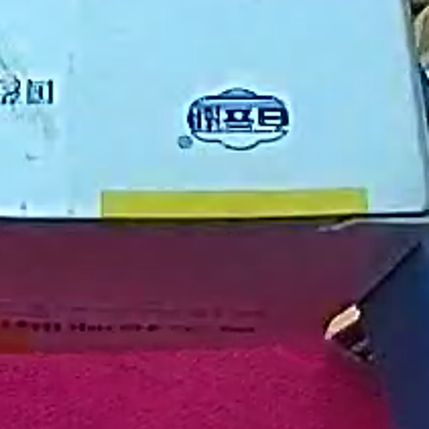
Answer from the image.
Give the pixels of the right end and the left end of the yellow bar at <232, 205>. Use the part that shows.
<366, 201> and <98, 205>
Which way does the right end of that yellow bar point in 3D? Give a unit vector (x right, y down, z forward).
(0.98, 0.00, 0.19)
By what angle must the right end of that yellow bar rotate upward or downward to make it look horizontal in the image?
Turn it down by 1°.
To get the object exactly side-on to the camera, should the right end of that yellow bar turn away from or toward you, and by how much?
Turn it toward me by 12°.
